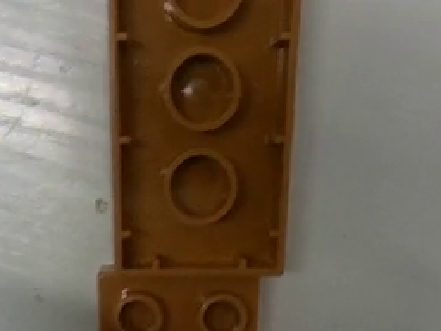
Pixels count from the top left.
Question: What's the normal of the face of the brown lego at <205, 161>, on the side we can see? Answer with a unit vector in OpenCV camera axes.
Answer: x=0.06, y=0.05, z=-1.00

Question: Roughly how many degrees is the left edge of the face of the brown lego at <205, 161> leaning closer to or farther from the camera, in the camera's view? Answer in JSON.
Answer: {"direction": "closer", "degrees": 2}

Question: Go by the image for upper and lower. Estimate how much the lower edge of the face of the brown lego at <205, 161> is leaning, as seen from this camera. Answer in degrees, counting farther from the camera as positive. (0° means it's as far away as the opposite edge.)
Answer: 2

